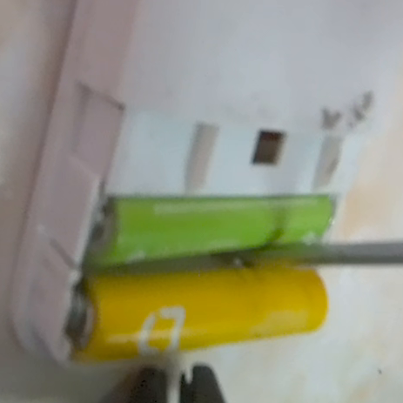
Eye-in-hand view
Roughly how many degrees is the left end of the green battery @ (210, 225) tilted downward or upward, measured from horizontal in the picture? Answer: downward by 4 deg
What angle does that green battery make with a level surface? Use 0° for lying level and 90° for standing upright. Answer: 3 deg
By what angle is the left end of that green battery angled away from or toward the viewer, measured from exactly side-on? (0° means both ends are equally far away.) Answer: toward the viewer by 43 deg
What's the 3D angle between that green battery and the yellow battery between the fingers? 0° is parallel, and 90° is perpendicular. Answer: 4 deg
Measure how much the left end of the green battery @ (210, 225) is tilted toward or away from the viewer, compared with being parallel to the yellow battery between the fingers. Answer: toward the viewer by 2 deg
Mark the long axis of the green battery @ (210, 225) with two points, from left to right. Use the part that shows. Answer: (86, 234) and (336, 216)
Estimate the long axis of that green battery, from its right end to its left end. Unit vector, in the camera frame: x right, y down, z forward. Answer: [-0.77, 0.03, -0.64]
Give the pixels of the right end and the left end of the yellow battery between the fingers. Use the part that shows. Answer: (326, 298) and (72, 324)
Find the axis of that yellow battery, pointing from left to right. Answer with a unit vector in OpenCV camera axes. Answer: [0.79, 0.02, 0.61]
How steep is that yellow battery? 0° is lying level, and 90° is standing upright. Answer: 6 deg
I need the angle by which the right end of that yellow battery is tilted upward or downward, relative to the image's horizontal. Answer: upward by 6 deg
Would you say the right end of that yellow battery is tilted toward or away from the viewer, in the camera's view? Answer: away from the viewer
